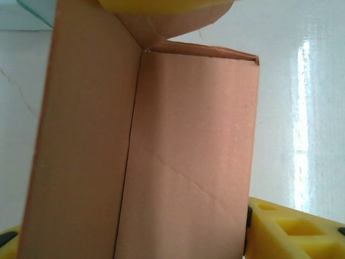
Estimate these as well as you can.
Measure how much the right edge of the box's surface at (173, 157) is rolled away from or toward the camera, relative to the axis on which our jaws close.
6° toward
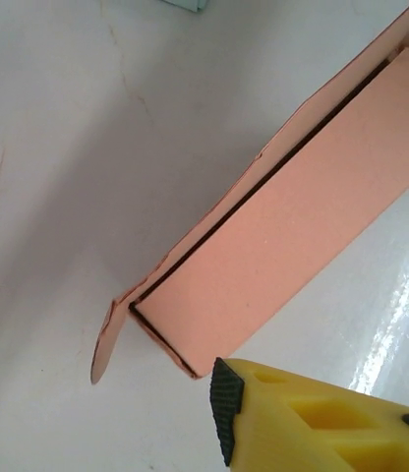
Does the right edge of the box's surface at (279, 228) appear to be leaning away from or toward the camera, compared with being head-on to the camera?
Away
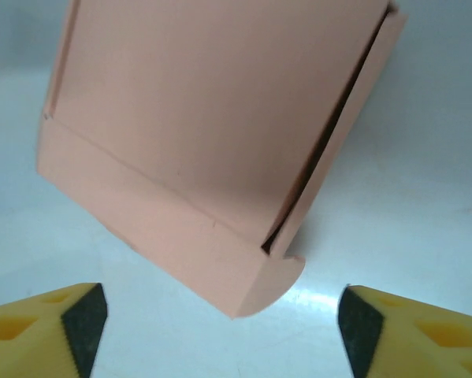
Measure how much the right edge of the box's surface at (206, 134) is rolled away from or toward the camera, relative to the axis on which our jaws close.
24° toward
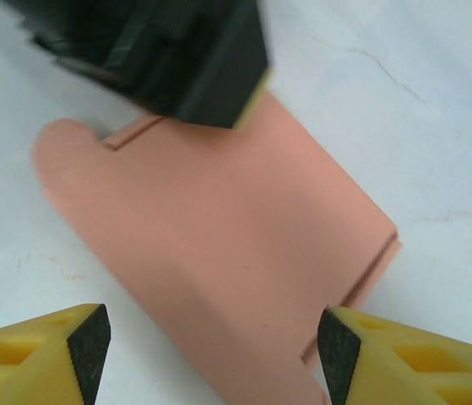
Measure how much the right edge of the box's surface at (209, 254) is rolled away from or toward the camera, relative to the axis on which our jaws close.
18° away
